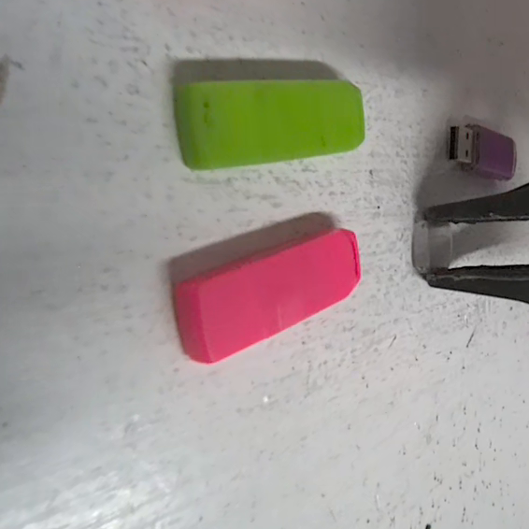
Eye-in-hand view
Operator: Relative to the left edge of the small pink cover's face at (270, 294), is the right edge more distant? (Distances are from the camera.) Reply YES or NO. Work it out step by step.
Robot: Normal (right, down, forward): x=0.68, y=0.04, z=-0.73
Result: YES
